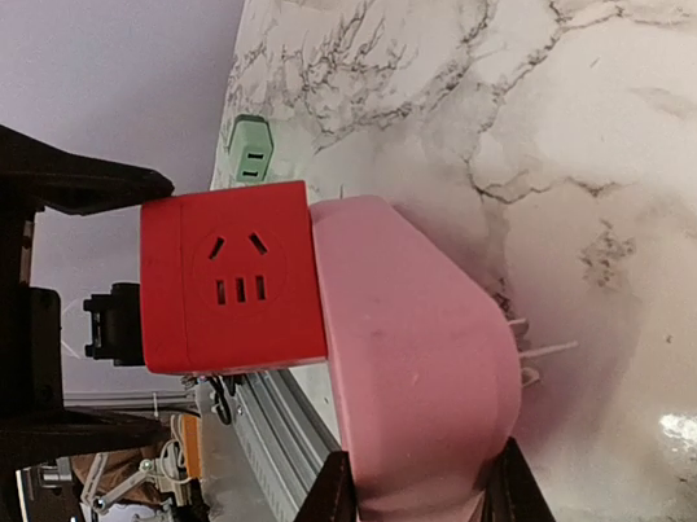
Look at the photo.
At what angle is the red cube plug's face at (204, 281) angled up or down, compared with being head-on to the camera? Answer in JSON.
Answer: {"direction": "up", "degrees": 14}
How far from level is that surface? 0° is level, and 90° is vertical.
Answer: 65 degrees
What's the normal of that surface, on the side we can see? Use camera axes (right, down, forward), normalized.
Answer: [0.03, -0.27, -0.96]
